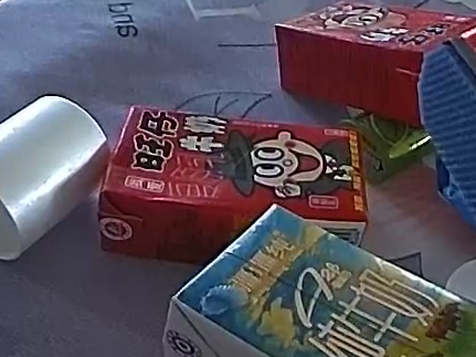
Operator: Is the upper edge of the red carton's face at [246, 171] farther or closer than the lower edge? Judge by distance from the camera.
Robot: Farther
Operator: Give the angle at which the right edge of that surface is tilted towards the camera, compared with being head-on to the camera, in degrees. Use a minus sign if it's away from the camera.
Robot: -5
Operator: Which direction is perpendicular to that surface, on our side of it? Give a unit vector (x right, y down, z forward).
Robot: [0.06, -0.73, -0.68]
